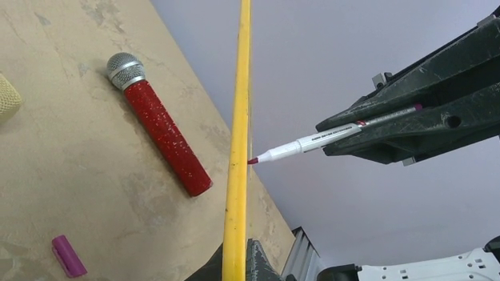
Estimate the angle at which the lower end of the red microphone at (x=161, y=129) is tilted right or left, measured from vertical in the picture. Right by 34 degrees.
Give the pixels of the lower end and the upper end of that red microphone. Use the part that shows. (x=203, y=192) and (x=112, y=55)
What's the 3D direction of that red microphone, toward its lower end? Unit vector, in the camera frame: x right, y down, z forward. [0.52, 0.85, 0.05]
